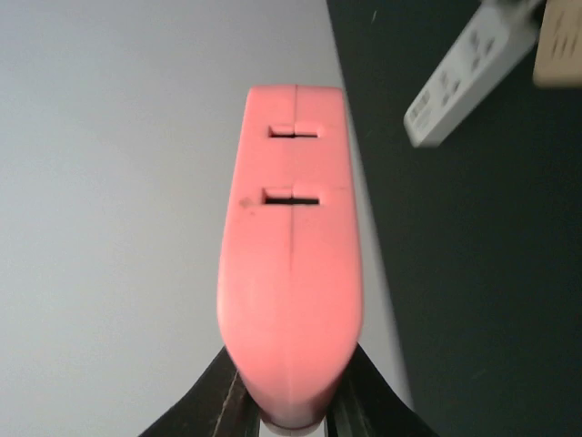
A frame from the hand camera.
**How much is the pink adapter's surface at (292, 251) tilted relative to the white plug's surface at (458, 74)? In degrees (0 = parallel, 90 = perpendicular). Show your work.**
Normal (right, down, forward): (0.03, -0.52, -0.85)
Other normal: (-0.95, 0.15, -0.27)
Result: 83 degrees

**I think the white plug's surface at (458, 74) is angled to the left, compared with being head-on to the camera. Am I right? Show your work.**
Normal (right, down, forward): (-0.95, 0.15, -0.27)
Result: yes

